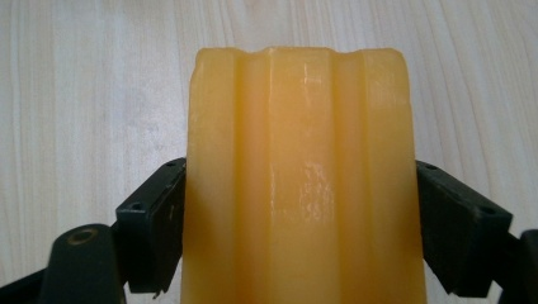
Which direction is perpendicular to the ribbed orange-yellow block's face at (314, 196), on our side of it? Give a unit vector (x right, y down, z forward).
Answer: (0.10, -0.05, -0.99)
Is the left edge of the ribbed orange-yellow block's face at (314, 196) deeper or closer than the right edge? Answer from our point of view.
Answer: closer
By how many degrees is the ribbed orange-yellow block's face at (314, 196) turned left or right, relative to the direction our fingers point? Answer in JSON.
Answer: {"direction": "right", "degrees": 6}
